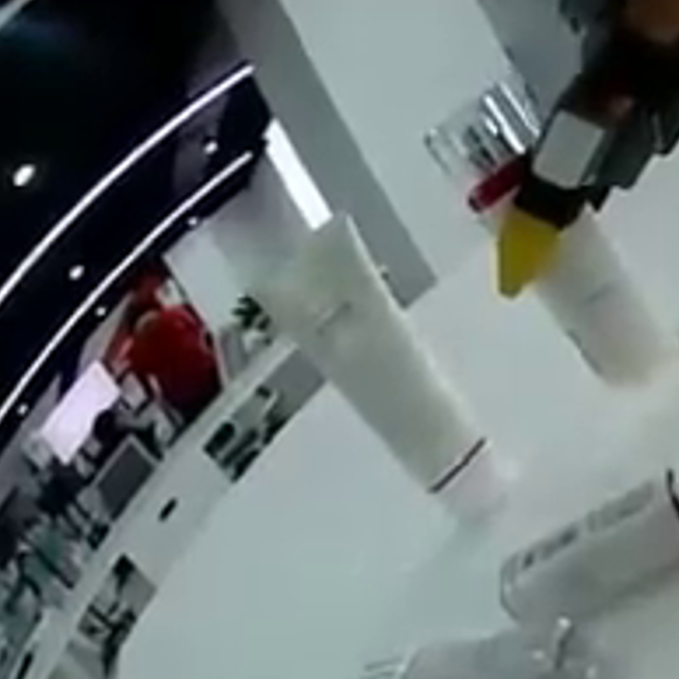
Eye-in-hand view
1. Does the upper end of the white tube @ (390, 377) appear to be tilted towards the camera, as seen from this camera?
Yes.
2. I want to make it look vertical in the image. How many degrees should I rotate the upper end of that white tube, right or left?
Turn it 35° right.
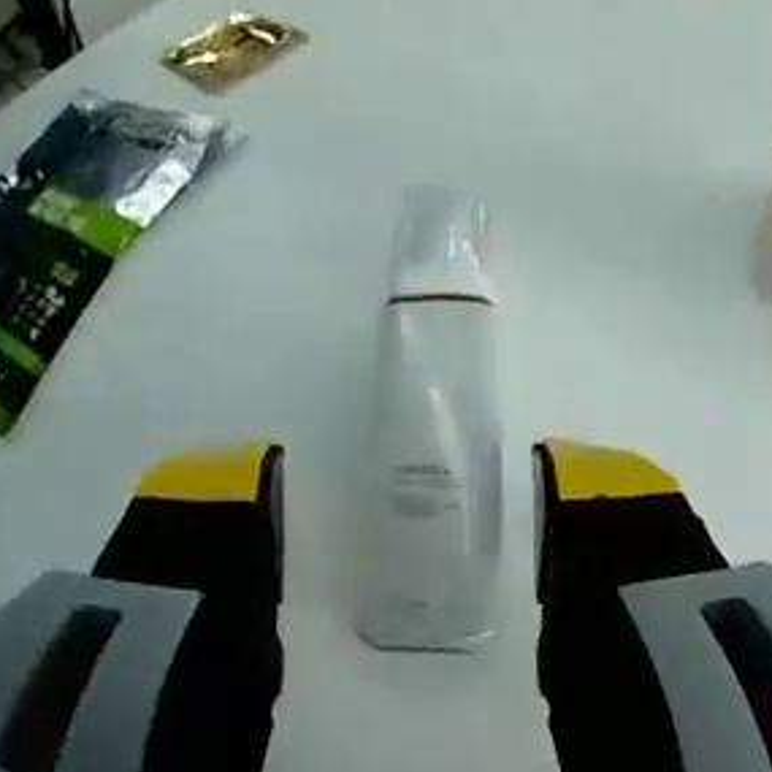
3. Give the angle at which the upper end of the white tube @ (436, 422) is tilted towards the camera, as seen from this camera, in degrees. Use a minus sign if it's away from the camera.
-27
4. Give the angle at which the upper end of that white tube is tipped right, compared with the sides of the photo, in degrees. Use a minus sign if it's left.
0
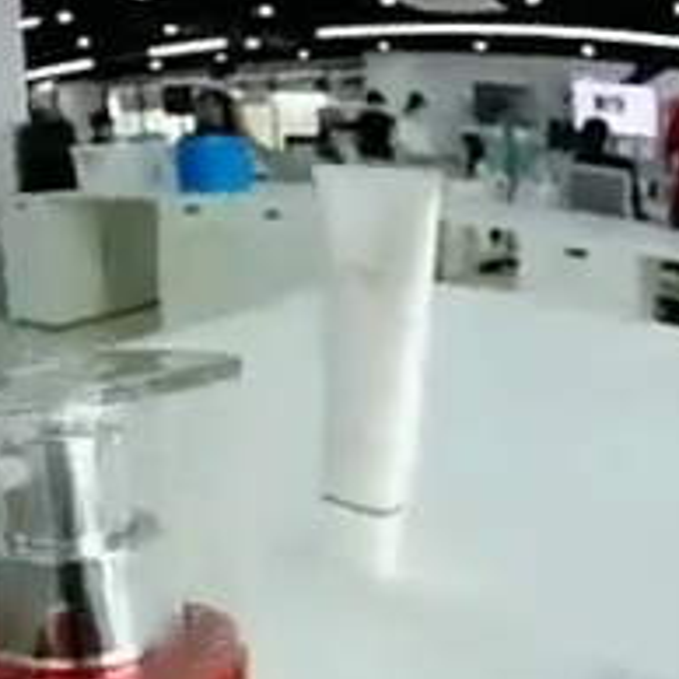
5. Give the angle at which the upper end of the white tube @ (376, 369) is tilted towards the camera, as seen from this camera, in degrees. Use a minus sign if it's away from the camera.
15
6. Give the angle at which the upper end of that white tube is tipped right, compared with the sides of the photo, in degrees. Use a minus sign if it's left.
3
